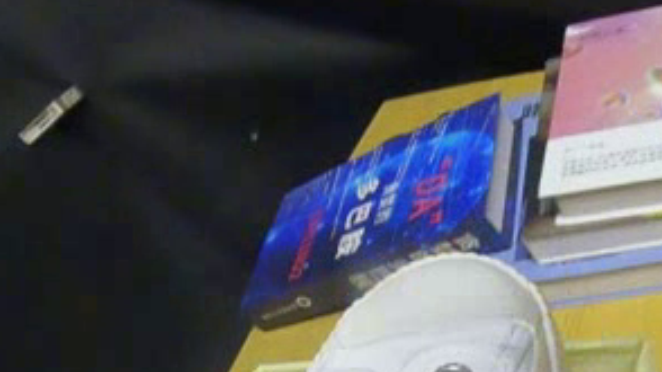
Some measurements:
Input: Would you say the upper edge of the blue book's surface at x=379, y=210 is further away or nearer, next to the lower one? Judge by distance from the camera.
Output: further away
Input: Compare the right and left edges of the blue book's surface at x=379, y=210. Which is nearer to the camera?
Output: the right edge
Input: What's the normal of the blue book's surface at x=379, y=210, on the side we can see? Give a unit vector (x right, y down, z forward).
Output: [-0.66, -0.64, -0.40]
